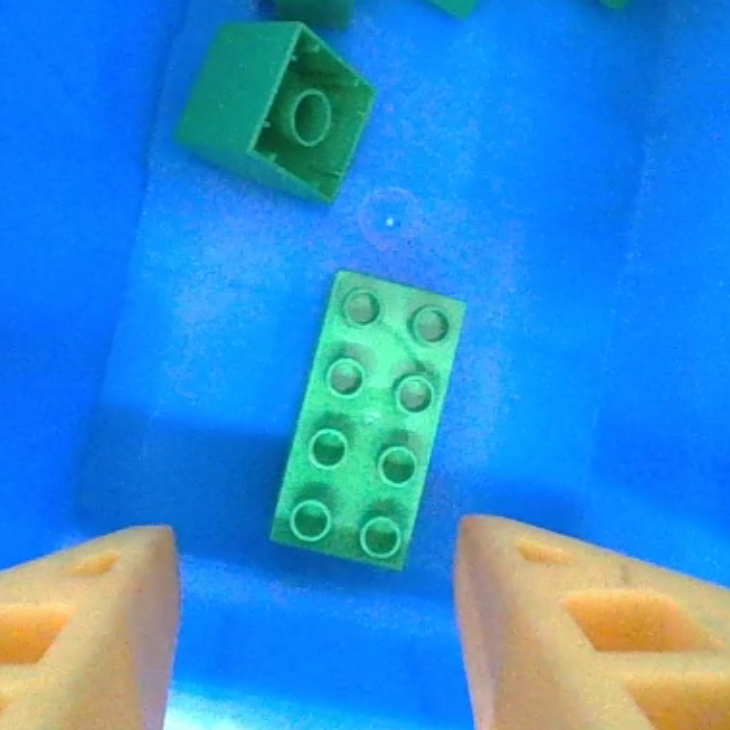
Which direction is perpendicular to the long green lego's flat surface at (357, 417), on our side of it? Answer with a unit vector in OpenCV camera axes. x=0.11, y=0.05, z=-0.99
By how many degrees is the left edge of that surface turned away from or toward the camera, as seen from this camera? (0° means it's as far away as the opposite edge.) toward the camera by 6°
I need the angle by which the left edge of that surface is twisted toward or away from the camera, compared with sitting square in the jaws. toward the camera by 3°
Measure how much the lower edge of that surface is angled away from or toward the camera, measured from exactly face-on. away from the camera by 7°
